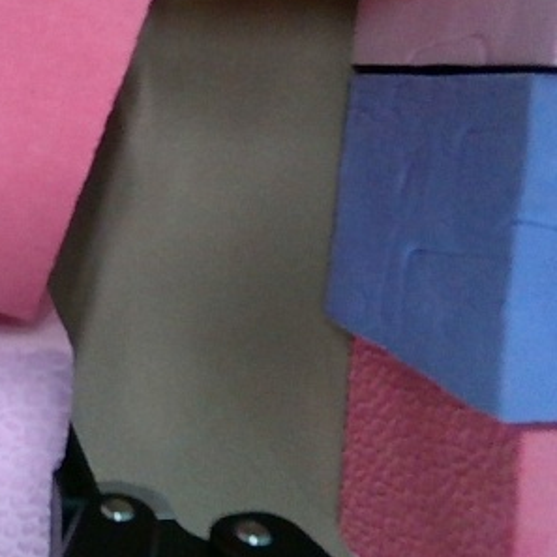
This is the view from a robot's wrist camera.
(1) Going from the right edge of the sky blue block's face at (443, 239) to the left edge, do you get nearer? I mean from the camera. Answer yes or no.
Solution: no
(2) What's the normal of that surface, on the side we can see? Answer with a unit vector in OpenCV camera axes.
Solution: x=-0.91, y=0.00, z=-0.42
